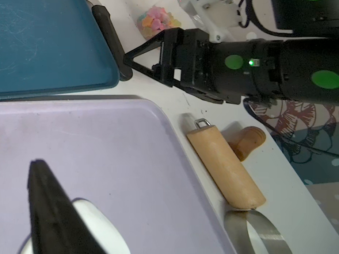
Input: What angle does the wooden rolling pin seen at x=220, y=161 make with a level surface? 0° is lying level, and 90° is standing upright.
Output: 1°
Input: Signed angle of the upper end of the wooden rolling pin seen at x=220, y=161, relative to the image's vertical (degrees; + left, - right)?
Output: 33
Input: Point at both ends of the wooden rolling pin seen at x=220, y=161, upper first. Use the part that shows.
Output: x=194, y=121 and x=252, y=209
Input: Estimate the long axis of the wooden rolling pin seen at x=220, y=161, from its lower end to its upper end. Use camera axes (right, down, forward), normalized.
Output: (-0.44, -0.90, -0.06)
